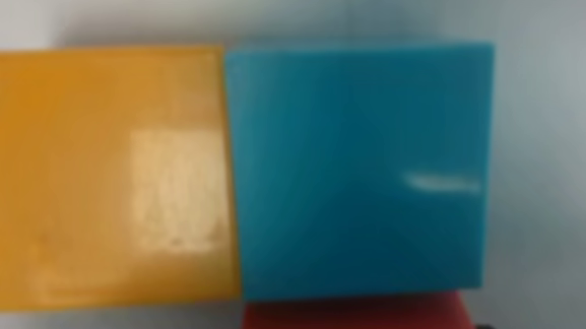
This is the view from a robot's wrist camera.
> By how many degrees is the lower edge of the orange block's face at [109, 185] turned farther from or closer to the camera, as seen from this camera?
farther from the camera by 10 degrees
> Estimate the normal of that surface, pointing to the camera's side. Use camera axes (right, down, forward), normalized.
x=0.02, y=0.12, z=-0.99
